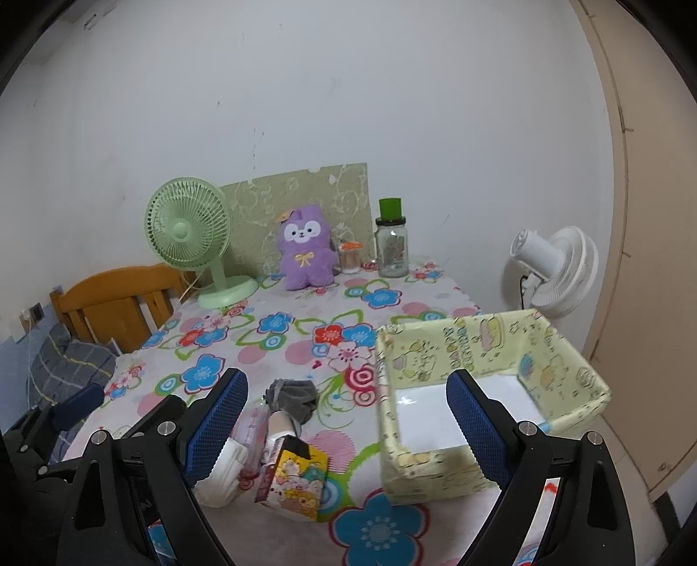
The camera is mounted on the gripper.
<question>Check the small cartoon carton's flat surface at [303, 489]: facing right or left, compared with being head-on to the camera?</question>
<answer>right</answer>
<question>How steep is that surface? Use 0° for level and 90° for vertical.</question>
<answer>40 degrees</answer>
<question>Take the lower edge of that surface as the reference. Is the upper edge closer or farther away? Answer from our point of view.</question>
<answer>farther away</answer>
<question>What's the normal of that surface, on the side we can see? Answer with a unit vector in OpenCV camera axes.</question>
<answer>x=0.55, y=-0.74, z=-0.38</answer>
